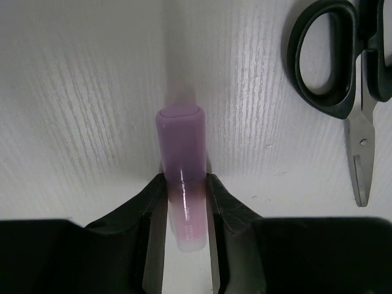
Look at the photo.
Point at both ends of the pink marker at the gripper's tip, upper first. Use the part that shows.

column 179, row 105 and column 191, row 251

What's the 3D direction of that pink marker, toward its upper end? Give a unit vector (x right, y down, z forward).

[-0.04, -0.82, -0.58]

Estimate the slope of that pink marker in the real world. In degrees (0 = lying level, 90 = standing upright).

0 degrees.

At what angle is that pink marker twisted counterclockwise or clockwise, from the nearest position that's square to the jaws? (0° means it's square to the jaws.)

Counterclockwise by 1 degree.

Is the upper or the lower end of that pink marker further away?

The lower end.

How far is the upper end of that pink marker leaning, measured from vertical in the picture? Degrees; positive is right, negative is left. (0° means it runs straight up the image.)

-5

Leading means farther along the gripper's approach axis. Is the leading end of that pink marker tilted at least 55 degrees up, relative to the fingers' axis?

Yes.

